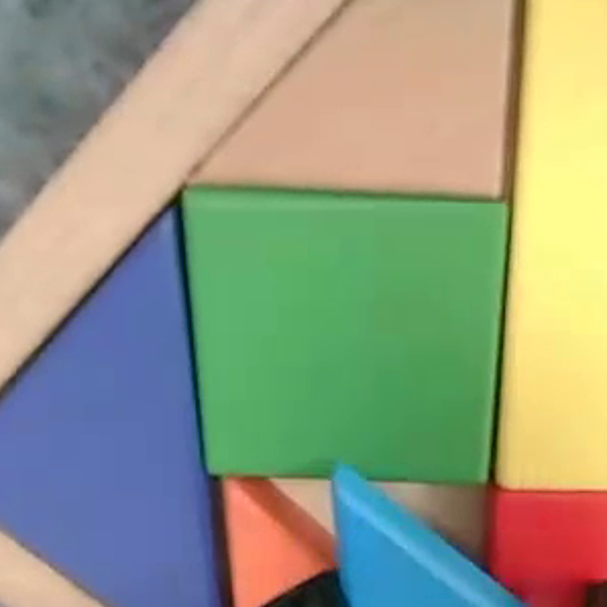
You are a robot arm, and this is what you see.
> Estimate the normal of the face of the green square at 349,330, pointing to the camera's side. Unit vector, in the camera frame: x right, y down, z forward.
(-0.12, 0.32, -0.94)
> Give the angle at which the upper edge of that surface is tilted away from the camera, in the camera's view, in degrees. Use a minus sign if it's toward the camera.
-20
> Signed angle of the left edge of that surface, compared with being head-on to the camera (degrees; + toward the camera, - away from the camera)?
-5
